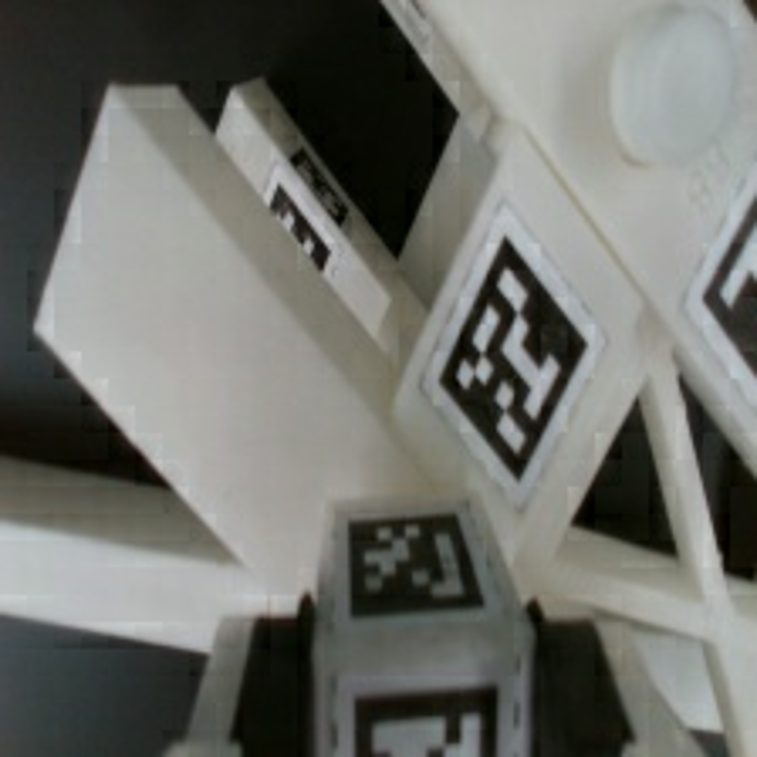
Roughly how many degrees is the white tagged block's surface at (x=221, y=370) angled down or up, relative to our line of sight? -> Down by 18°.
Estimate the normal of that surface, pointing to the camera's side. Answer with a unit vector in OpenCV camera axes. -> x=0.02, y=0.30, z=-0.95
